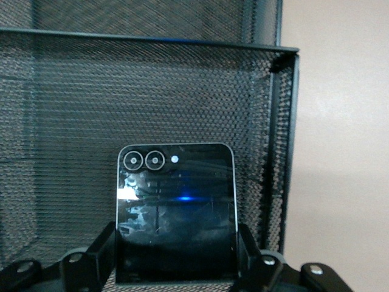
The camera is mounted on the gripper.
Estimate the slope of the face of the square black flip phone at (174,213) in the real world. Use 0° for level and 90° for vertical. 15°
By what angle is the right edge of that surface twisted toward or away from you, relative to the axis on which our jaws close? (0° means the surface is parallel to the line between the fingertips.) 3° away
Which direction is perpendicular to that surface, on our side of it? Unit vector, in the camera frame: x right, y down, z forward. x=0.05, y=-0.17, z=-0.98
